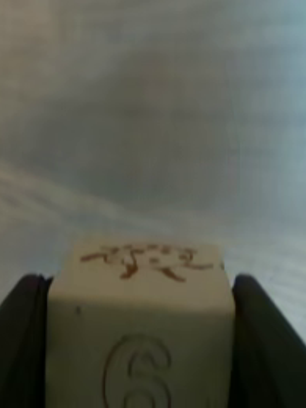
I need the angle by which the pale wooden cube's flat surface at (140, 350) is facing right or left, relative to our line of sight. 2 degrees left
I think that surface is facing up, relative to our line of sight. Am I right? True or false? false
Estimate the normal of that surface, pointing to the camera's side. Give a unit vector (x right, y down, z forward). (0.00, 0.21, -0.98)
